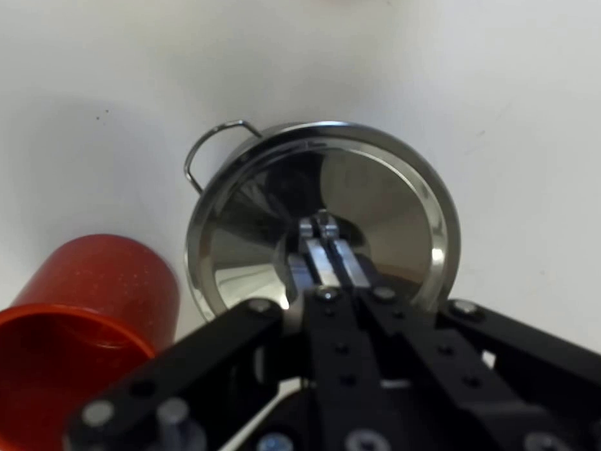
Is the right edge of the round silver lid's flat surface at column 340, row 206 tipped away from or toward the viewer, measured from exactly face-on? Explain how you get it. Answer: Normal (right, down, forward): [0.10, 0.26, -0.96]
Result: Away.
